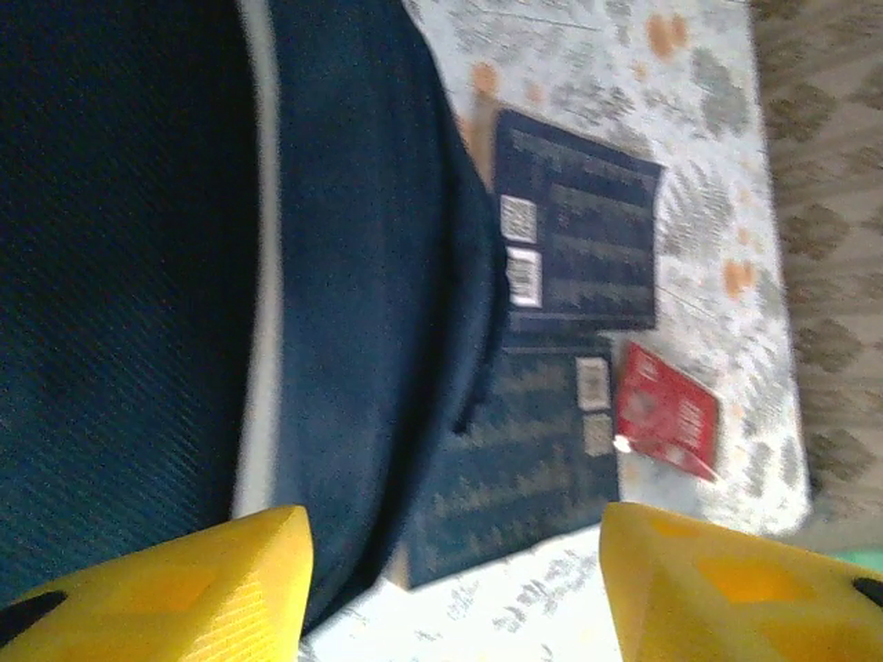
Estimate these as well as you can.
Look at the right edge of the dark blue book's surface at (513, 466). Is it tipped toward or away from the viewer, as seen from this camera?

Away from the viewer.

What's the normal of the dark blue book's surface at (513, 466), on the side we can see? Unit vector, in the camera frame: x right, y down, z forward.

[0.62, -0.08, -0.78]

